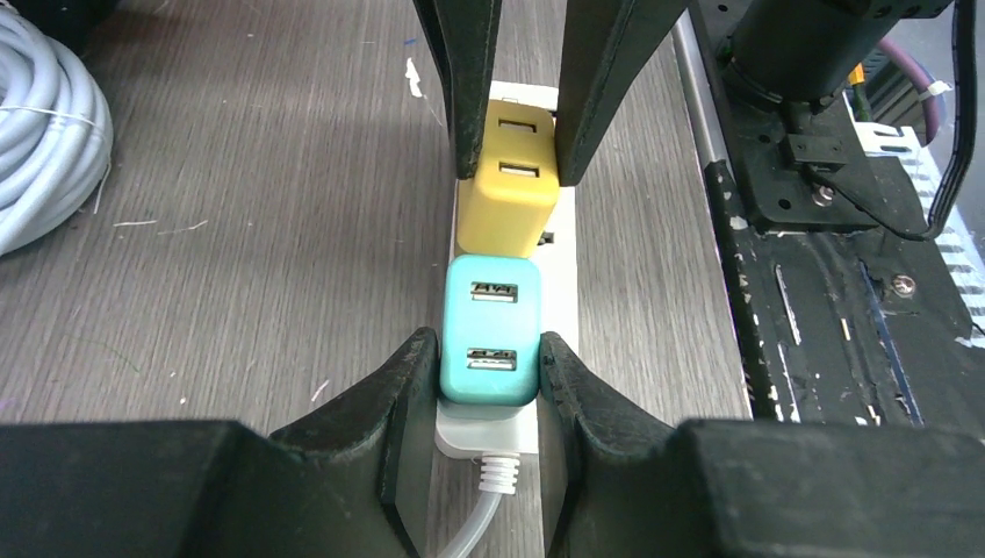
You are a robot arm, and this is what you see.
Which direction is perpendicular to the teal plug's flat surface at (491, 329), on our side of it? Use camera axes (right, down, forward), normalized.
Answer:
[0.10, -0.31, -0.95]
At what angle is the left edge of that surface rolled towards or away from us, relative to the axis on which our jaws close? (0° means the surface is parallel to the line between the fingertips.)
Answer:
6° towards us
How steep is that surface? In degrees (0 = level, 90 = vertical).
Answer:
7°
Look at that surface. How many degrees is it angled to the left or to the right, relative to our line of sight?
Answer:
6° to the right
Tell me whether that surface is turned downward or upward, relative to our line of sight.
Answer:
Upward
